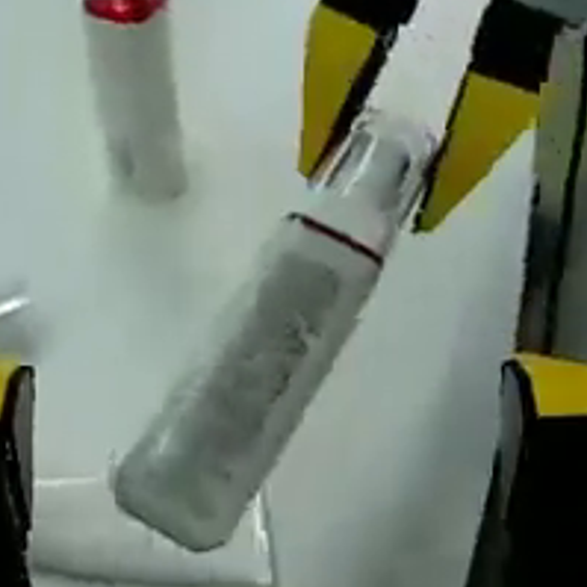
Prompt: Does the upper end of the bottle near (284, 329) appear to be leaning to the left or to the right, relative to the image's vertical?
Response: Right.

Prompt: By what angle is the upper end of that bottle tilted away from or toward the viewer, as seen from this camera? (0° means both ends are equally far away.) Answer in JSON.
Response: {"direction": "away", "degrees": 16}

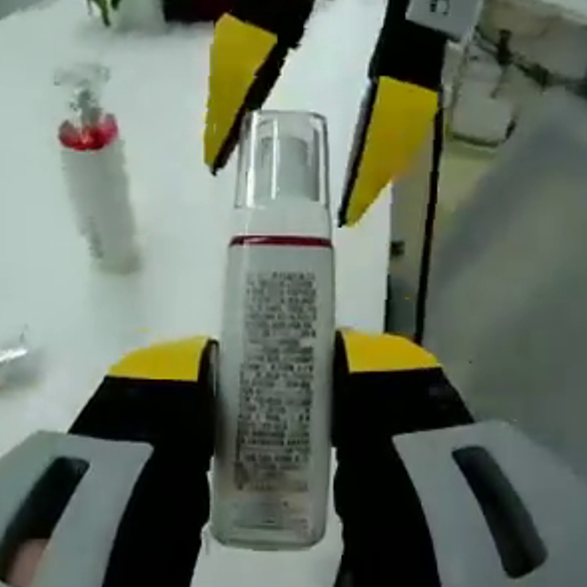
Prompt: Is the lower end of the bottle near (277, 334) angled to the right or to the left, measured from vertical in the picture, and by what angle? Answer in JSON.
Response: {"direction": "left", "degrees": 3}

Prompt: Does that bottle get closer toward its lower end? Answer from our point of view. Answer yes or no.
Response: Yes.

